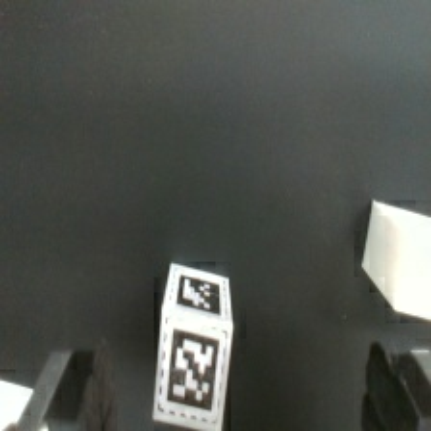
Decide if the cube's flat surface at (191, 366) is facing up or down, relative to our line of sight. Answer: Down
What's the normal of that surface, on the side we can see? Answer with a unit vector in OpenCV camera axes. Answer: [0.03, 0.23, -0.97]
